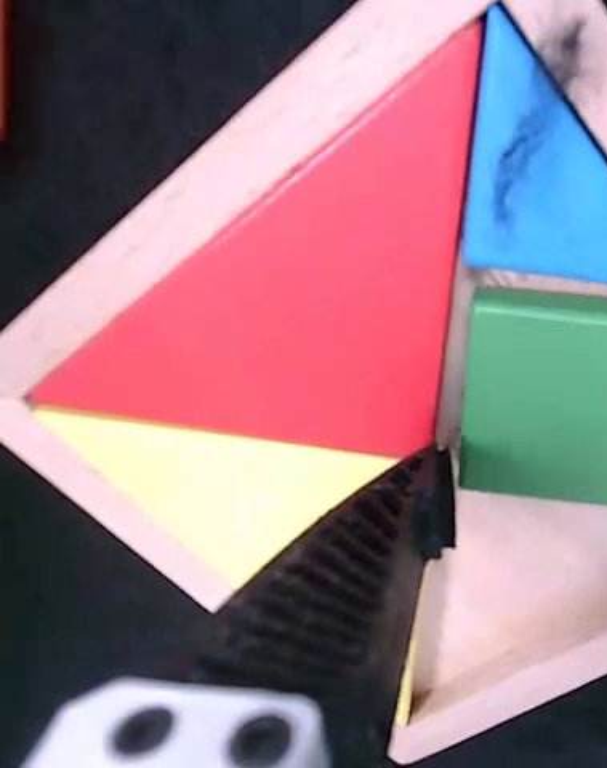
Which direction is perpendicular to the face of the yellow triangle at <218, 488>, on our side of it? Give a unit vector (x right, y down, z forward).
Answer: x=-0.25, y=0.47, z=-0.85
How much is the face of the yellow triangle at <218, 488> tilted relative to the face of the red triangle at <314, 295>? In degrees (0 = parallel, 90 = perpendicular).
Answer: 1 degree
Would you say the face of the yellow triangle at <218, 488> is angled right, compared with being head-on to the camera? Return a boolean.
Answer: False
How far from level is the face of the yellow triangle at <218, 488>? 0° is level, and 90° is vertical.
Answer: 1 degree
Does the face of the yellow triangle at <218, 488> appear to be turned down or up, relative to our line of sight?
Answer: Down
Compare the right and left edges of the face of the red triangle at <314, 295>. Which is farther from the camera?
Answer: The left edge
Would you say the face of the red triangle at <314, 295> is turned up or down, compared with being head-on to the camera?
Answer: Down
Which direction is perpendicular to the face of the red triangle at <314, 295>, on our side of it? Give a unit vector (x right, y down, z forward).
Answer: x=-0.25, y=0.48, z=-0.84
